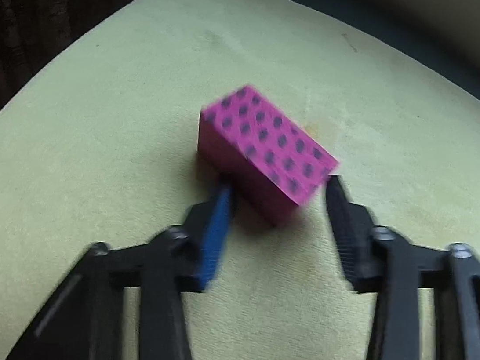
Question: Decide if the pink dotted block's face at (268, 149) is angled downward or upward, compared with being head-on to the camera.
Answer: Up

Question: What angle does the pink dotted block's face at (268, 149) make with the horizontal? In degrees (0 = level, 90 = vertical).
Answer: 5°

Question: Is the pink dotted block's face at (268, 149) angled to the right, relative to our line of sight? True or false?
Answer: True

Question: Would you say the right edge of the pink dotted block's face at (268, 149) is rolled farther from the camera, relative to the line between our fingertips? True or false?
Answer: True

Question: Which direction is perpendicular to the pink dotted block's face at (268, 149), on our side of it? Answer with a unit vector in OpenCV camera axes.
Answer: (0.13, -0.34, -0.93)

